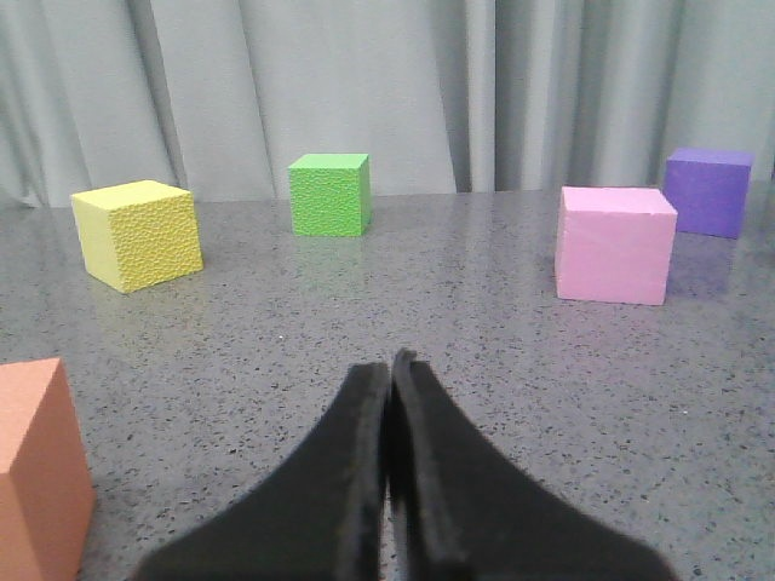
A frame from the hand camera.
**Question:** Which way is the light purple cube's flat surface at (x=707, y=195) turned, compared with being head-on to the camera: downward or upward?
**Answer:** Down

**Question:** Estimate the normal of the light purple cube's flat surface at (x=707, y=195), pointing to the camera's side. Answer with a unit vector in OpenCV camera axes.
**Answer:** x=-0.55, y=0.35, z=-0.76

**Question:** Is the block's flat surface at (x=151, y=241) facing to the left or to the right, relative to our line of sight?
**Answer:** Right

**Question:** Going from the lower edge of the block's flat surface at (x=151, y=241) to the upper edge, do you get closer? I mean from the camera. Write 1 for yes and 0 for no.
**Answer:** 1

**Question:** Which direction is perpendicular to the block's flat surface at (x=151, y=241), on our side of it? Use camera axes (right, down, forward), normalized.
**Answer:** x=0.72, y=0.26, z=-0.64

